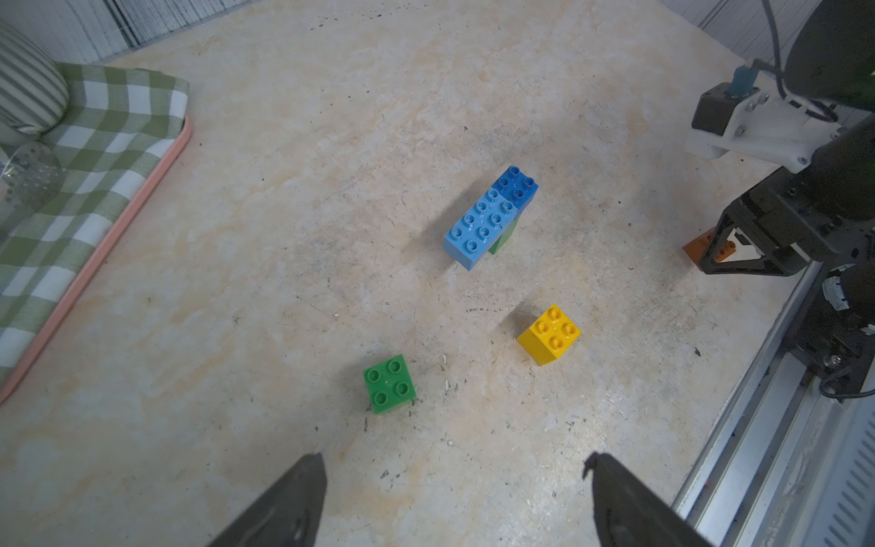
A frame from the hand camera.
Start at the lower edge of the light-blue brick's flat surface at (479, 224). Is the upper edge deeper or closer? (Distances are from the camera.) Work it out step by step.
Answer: Normal (right, down, forward): (0.07, -0.38, -0.92)
Result: Deeper
